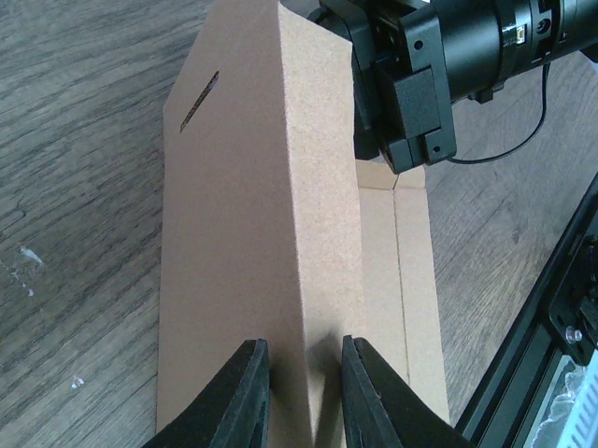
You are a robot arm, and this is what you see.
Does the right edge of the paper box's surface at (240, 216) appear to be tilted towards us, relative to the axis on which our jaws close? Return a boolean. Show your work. Normal (right, down, forward): [-0.82, -0.05, -0.56]
Line between the fingertips: [1.00, -0.01, -0.02]
Result: true
